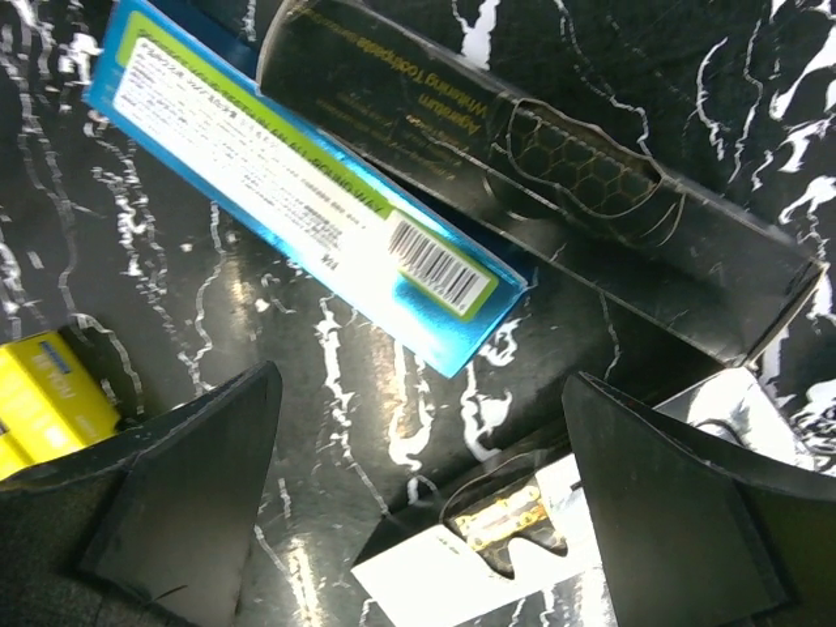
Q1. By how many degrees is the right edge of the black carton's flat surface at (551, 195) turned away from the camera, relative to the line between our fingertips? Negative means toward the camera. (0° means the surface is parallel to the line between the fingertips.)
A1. -14

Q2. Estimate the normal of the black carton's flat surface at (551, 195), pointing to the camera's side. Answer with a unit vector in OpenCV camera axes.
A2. (-0.26, 0.24, -0.94)

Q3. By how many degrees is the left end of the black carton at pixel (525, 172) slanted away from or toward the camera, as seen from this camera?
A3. 5 deg away from the camera

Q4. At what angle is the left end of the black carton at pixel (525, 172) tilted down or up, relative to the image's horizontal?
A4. 29 deg up

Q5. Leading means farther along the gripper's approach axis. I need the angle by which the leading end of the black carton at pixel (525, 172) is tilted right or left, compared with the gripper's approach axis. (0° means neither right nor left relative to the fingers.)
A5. 62 deg left

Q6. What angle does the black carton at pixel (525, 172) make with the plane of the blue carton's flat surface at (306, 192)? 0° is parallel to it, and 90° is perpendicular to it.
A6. 1 deg

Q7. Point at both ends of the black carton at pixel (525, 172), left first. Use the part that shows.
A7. (268, 31) and (789, 321)

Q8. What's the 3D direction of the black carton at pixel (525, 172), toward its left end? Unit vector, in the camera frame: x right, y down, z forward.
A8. (-0.85, -0.51, 0.10)

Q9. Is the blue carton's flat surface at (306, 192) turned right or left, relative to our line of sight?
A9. left

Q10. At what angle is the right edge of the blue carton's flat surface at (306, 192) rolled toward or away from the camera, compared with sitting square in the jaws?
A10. 15 deg toward the camera

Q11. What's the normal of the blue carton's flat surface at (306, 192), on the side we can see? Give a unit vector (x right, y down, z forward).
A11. (-0.26, 0.27, -0.93)

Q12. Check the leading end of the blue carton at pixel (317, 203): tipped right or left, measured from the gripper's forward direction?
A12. left

